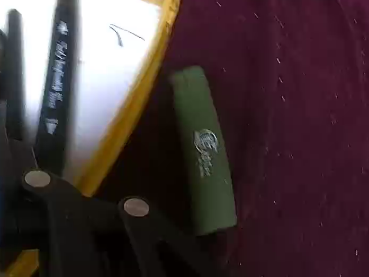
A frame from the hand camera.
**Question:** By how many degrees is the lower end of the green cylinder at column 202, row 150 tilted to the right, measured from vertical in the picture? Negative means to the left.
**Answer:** 10

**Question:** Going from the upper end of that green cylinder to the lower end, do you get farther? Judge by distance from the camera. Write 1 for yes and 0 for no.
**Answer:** 0

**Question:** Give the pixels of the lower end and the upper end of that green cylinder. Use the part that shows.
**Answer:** column 212, row 234 and column 183, row 68

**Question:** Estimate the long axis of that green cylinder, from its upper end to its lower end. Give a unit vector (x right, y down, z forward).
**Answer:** [0.22, 0.92, -0.34]

